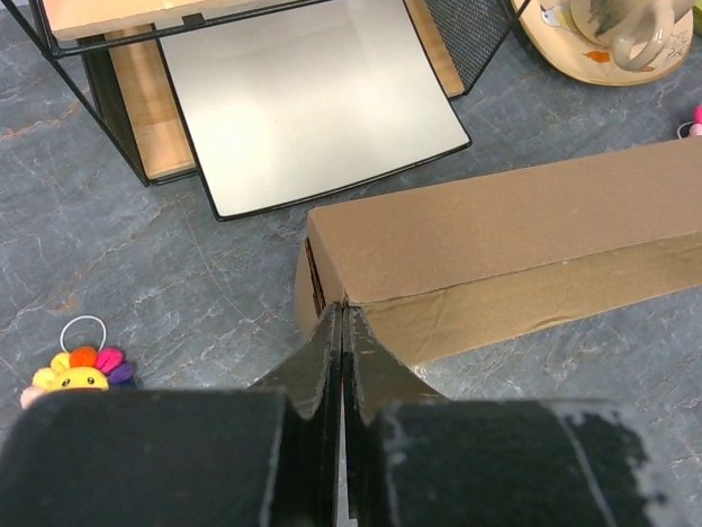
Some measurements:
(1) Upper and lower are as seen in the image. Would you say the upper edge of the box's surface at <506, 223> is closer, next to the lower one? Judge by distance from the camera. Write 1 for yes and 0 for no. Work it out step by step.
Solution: Normal (right, down, forward): (0.05, -0.58, -0.81)
Result: 0
